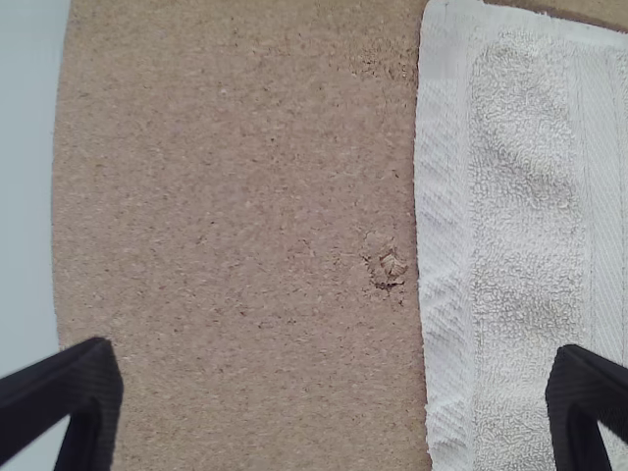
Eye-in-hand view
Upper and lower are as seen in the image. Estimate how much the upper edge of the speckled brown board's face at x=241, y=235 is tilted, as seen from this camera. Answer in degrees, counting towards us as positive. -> 2
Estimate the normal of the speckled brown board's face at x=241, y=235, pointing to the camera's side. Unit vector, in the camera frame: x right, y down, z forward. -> [0.01, 0.03, -1.00]
